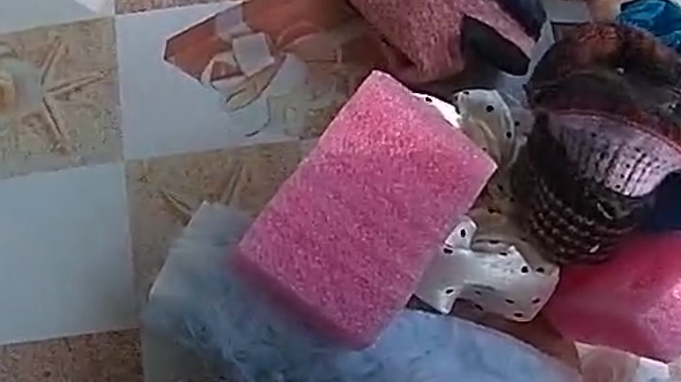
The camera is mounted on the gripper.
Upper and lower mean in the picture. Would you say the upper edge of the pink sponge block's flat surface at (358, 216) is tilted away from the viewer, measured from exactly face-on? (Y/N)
Y
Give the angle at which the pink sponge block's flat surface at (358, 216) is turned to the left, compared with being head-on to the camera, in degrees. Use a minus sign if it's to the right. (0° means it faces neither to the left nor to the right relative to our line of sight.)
-14
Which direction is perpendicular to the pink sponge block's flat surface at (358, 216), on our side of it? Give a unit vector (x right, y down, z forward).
[0.21, -0.24, -0.95]
